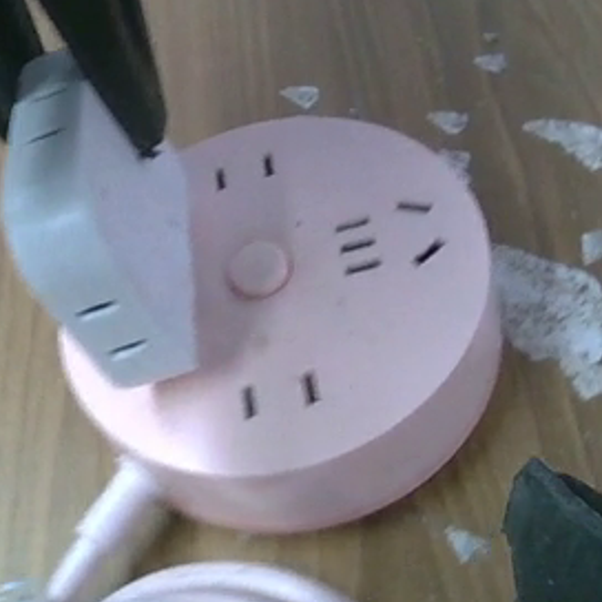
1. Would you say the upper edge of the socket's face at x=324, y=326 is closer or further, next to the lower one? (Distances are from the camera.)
Further.
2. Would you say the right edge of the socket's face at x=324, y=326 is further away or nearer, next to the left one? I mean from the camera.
Nearer.
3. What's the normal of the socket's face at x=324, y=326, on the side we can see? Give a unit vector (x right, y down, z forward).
[-0.15, -0.54, -0.82]
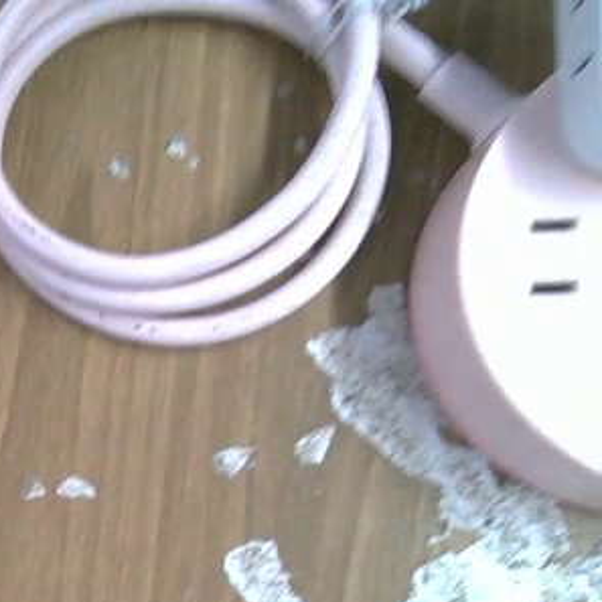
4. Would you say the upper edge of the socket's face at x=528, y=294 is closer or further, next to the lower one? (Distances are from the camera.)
Further.
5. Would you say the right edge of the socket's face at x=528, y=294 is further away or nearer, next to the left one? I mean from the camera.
Further away.
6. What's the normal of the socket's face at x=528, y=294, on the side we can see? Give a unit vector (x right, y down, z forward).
[0.15, -0.29, -0.95]
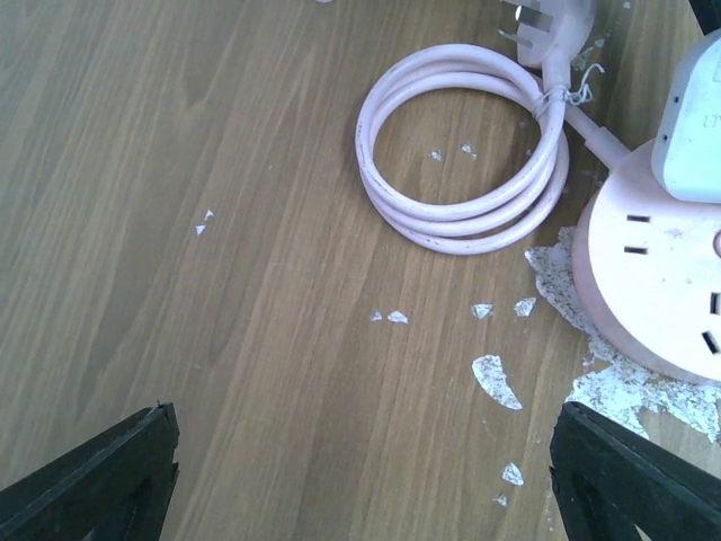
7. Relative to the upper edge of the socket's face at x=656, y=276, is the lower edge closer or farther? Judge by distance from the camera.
Closer.
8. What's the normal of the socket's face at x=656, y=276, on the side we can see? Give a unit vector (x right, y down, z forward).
[-0.26, -0.21, -0.94]
